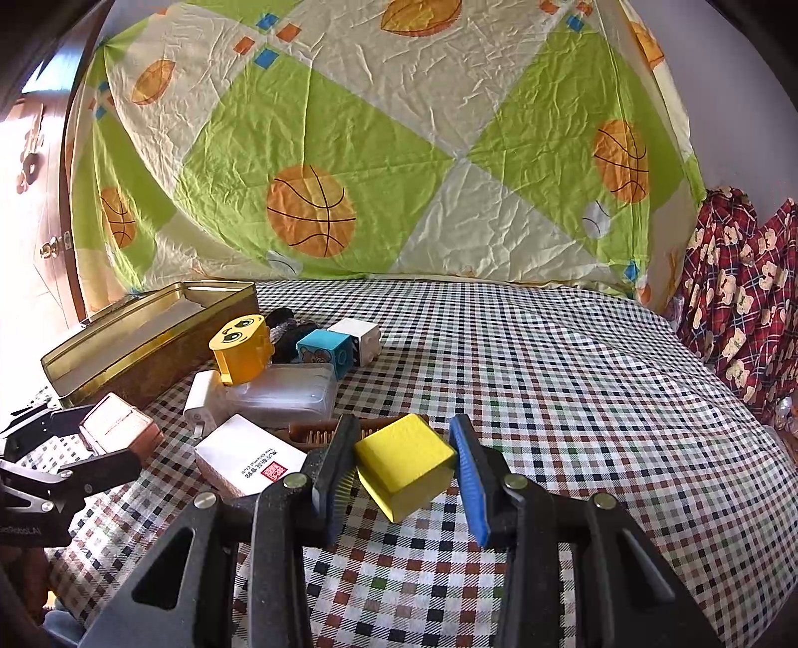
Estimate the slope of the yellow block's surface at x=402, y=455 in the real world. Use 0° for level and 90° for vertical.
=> 13 degrees
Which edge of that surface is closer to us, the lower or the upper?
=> lower
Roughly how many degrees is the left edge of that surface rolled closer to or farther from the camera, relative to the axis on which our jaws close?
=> 3 degrees farther
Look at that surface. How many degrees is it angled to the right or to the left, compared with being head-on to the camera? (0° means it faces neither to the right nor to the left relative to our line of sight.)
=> 3 degrees left
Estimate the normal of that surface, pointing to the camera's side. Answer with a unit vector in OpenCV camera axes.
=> [-0.05, -0.80, -0.59]
